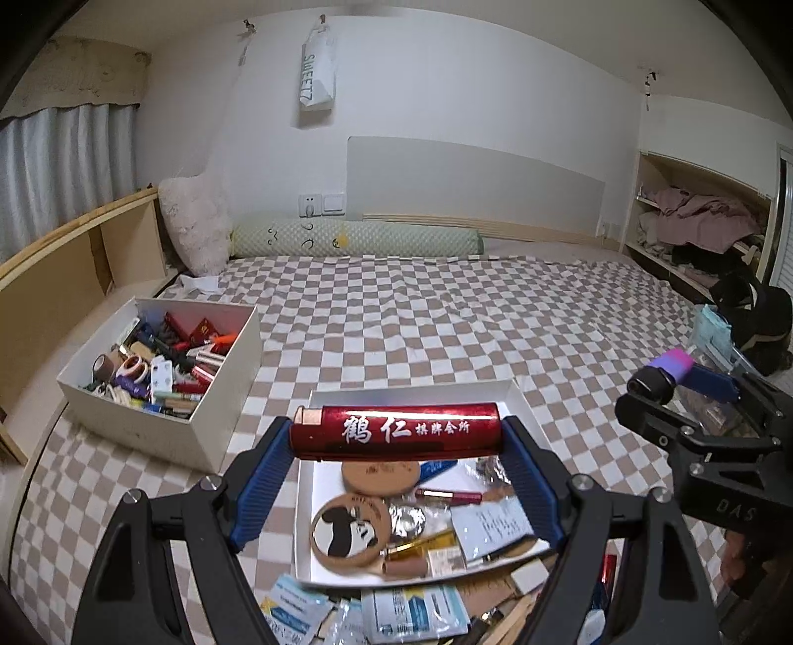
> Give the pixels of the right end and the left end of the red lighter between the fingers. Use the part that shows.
column 501, row 424 and column 288, row 437
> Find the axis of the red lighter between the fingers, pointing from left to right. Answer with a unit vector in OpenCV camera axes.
x=1.00, y=-0.05, z=0.03
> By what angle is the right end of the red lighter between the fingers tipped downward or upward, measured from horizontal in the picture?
Upward by 3°.
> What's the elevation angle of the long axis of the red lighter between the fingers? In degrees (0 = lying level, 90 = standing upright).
4°.
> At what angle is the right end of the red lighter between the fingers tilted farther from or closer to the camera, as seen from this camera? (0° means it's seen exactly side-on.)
Farther from the camera by 1°.
